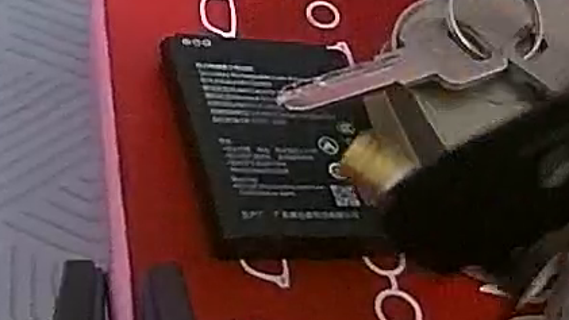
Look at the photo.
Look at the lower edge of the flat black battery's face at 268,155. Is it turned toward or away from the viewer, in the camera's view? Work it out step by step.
Normal (right, down, forward): x=0.24, y=-0.62, z=-0.75
Result: Toward

